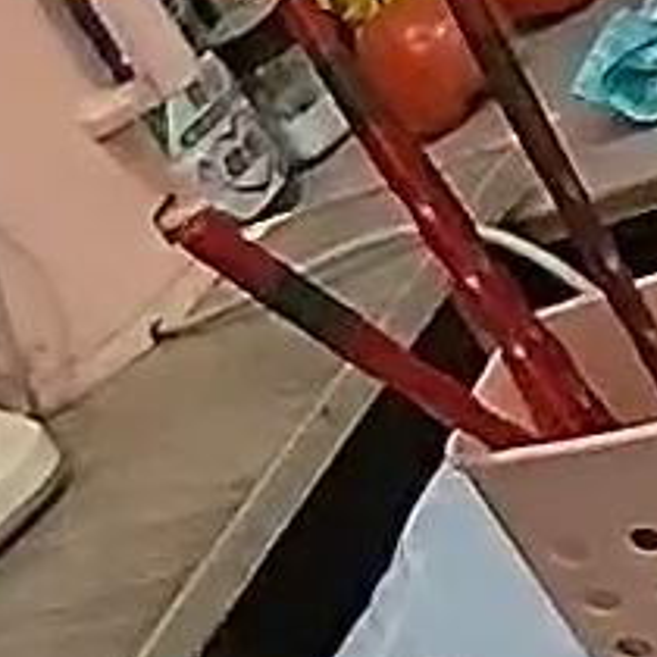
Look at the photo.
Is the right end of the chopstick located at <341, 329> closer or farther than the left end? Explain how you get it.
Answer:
Ends: right <523, 450>; left <163, 206>
Axis, left to right (right, down, forward): [0.77, 0.50, 0.40]
Result: farther
